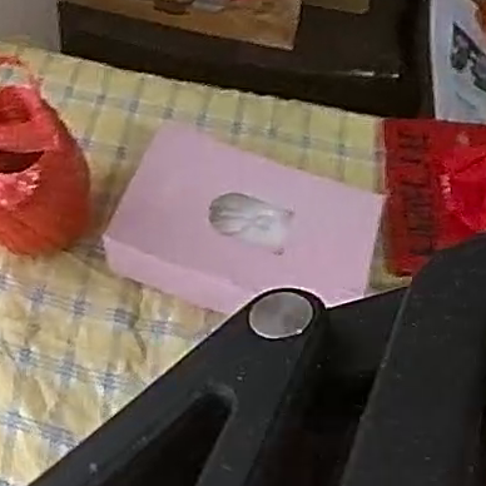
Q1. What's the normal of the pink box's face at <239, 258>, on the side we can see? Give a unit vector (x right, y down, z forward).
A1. x=0.06, y=-0.54, z=-0.84

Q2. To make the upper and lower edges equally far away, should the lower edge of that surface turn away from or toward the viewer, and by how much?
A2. Turn it 32° away from the viewer.

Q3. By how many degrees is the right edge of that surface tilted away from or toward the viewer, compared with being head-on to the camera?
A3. 3° away.

